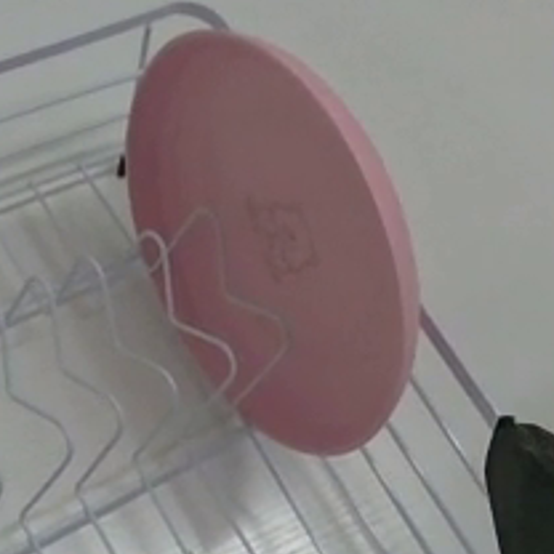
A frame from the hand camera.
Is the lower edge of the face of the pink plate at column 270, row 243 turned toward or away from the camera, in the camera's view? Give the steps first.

Normal (right, down, forward): [-0.78, 0.34, -0.53]
Result: away from the camera

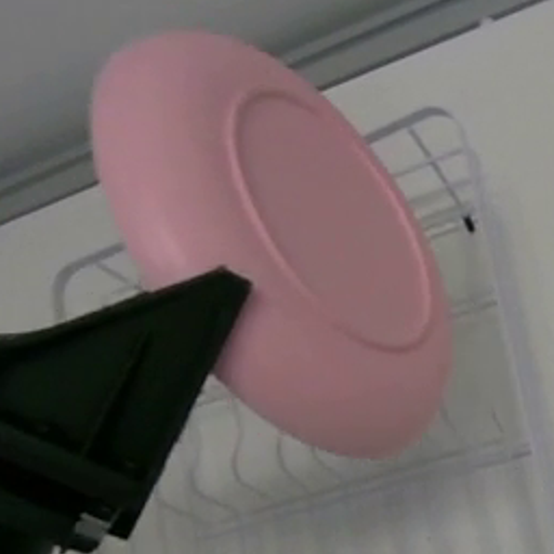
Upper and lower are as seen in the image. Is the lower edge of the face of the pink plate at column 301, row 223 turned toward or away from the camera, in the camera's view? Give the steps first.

Normal (right, down, forward): [0.68, -0.47, -0.57]
Result: toward the camera

